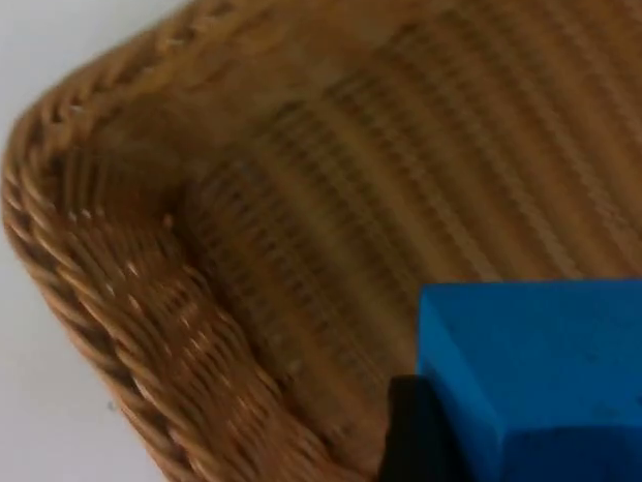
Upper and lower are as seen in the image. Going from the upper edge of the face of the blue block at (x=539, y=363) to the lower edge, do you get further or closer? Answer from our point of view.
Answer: Closer.
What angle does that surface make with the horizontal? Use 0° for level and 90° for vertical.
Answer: 65°.
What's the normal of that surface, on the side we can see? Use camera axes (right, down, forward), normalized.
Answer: (-0.12, -0.92, -0.36)
